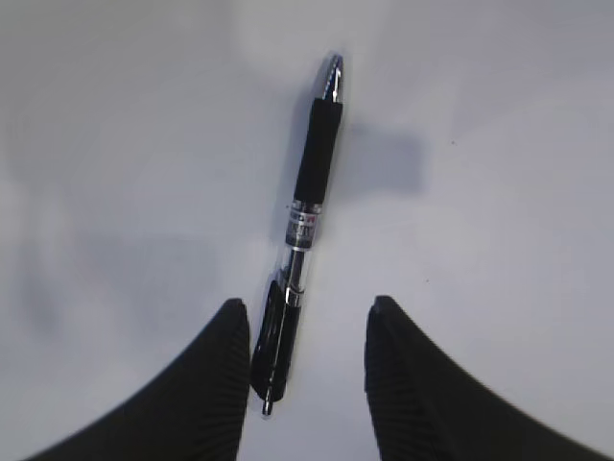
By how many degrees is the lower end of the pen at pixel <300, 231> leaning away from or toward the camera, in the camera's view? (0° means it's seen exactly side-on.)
19° away
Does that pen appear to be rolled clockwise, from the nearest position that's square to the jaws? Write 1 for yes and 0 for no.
1
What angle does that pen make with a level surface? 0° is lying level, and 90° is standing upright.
1°
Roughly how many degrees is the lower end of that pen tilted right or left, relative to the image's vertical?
13° left
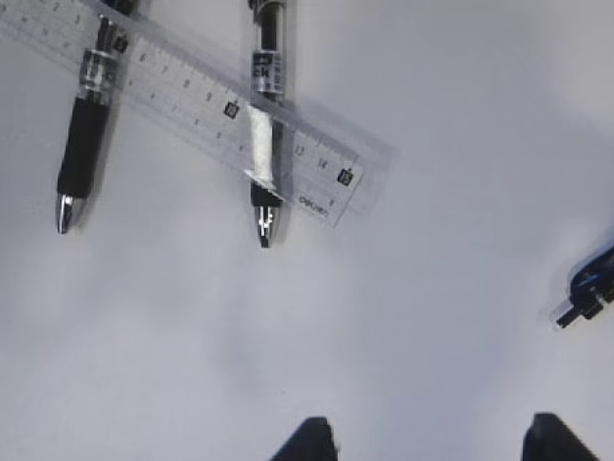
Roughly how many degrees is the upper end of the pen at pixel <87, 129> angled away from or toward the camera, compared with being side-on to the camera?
3° toward
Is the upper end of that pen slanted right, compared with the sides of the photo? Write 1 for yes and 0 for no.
1
